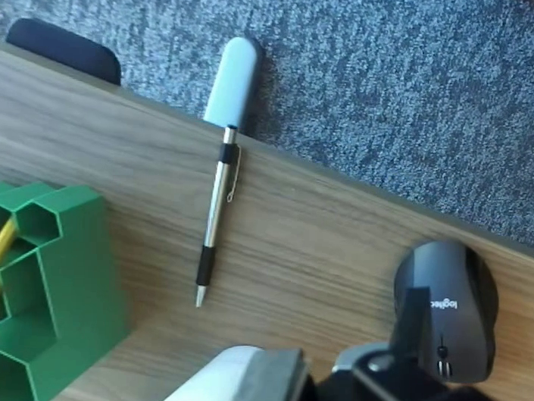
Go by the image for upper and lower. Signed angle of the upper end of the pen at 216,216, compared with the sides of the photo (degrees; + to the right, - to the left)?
13
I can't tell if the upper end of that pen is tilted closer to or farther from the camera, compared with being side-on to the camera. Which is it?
closer
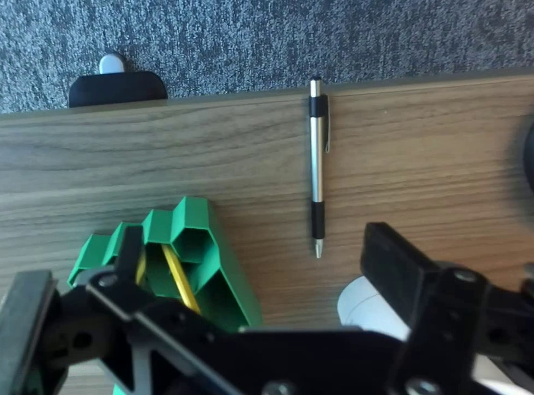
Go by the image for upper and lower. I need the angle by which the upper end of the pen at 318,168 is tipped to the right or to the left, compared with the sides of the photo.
1 deg right
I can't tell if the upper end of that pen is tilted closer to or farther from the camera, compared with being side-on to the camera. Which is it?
closer
